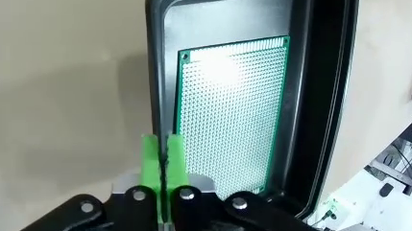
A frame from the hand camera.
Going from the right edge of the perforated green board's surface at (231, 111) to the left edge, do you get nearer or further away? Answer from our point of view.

Nearer.

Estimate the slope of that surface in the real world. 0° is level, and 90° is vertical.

8°.

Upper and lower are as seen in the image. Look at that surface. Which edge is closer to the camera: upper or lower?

Upper.

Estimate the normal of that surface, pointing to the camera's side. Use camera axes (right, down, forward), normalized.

[0.49, 0.47, -0.74]

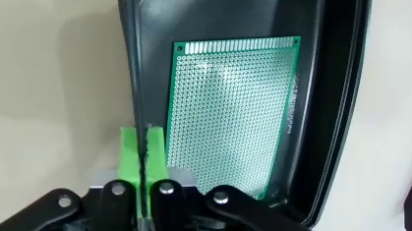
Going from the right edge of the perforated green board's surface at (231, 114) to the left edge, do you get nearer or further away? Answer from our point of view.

Nearer.

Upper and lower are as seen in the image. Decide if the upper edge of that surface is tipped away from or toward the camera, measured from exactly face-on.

Toward.

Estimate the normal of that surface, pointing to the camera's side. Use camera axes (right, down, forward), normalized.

[0.43, 0.48, -0.76]

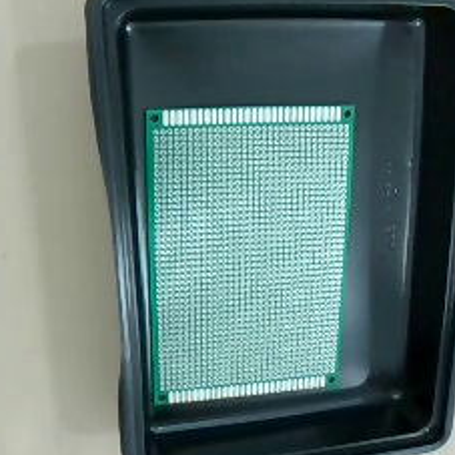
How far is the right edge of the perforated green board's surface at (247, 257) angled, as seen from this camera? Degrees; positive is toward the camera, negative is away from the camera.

-16

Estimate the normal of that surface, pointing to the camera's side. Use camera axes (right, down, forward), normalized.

[0.24, 0.30, -0.92]

